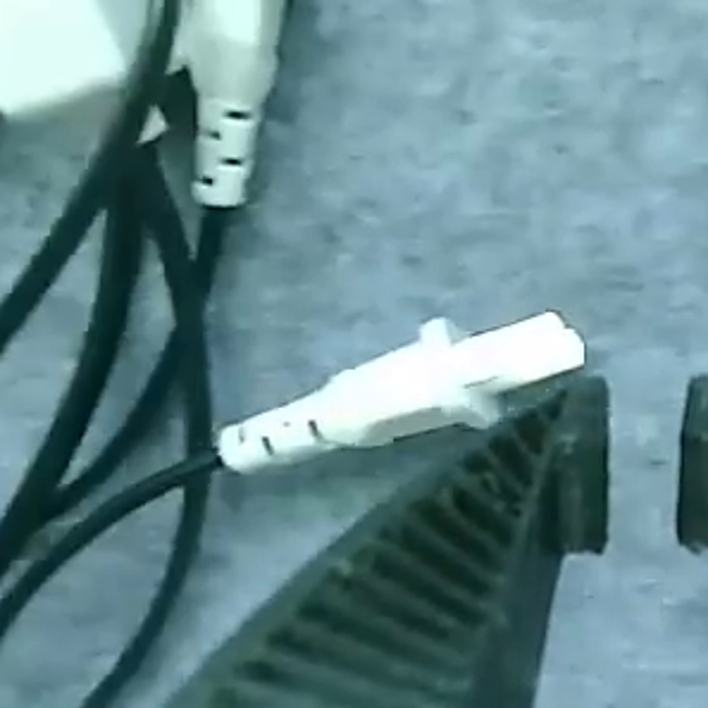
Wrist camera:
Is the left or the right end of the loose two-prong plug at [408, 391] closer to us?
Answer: The right end.
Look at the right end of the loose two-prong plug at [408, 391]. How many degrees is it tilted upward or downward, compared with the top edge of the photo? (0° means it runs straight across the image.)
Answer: Upward by 19°.
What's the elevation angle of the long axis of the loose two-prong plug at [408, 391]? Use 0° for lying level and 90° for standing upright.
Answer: 5°.
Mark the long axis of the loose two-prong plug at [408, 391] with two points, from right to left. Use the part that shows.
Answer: [579, 331] and [219, 458]
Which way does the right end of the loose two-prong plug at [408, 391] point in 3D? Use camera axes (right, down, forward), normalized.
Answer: x=0.86, y=-0.30, z=-0.42
